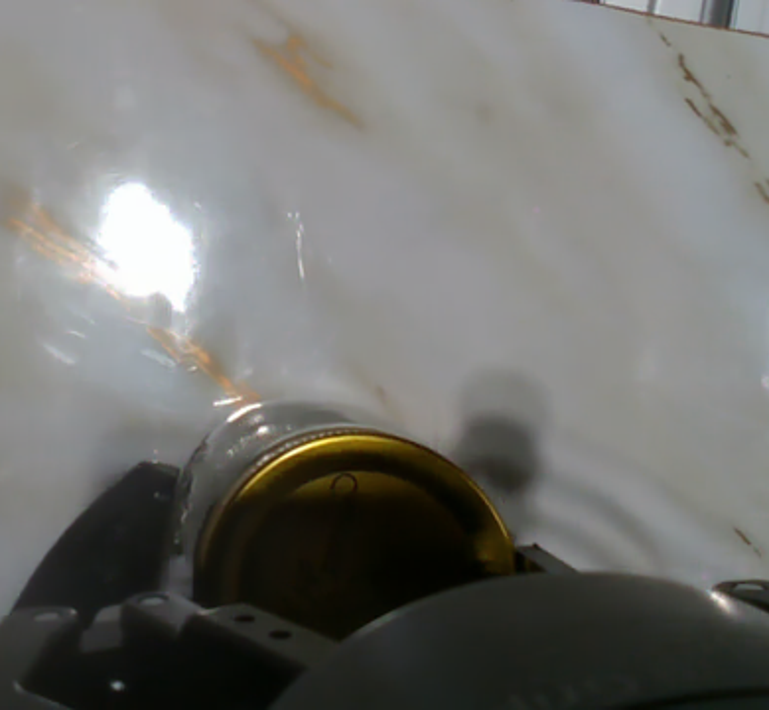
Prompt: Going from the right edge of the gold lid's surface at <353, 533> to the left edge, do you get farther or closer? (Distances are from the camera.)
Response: closer

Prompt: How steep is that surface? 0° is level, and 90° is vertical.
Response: 6°

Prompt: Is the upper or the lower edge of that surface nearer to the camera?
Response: upper

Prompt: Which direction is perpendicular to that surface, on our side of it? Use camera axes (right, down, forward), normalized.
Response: (0.28, 0.10, -0.95)

